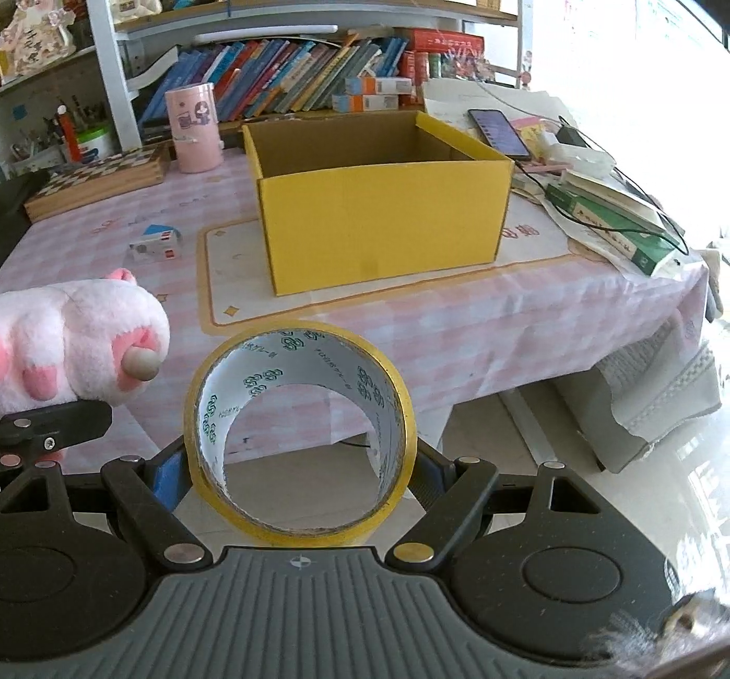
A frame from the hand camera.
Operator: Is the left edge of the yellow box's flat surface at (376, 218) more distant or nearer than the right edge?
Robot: nearer
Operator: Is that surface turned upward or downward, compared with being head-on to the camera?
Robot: downward
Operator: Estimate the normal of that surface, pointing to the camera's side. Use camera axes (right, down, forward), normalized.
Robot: [0.30, 0.69, -0.66]
